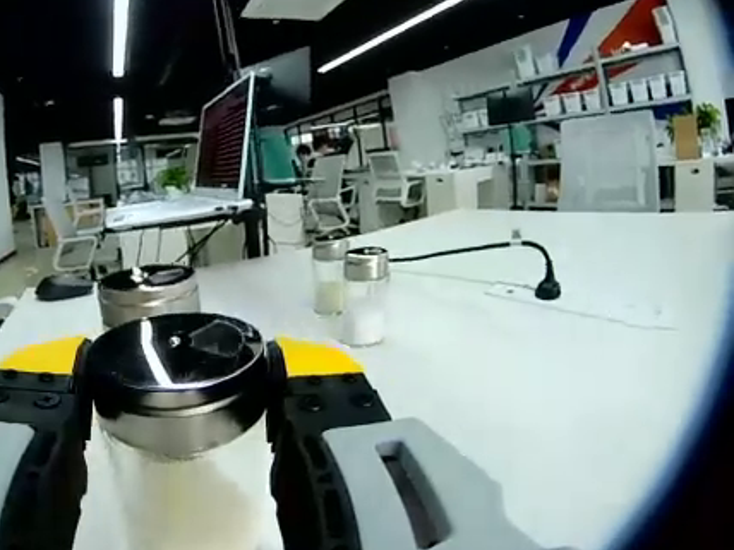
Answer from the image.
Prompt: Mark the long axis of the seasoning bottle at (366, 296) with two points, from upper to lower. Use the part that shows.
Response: (368, 247) and (361, 345)

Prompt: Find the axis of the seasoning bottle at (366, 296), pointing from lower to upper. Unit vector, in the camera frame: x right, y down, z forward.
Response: (0.02, -0.96, -0.27)

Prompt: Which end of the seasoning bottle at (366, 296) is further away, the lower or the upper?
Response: the lower end

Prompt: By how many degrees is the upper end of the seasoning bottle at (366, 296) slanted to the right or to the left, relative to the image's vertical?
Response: 4 deg to the right

